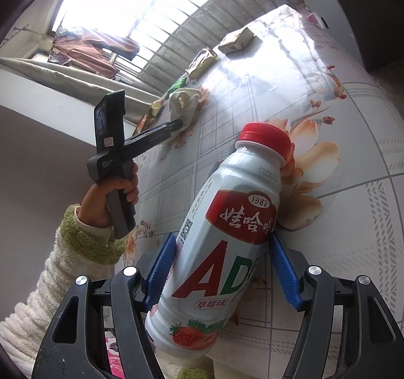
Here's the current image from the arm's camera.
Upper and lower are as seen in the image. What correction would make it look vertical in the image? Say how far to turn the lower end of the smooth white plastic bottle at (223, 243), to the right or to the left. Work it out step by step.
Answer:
Ends: lower (173, 357); upper (268, 124)
Result: Turn it right by 22°
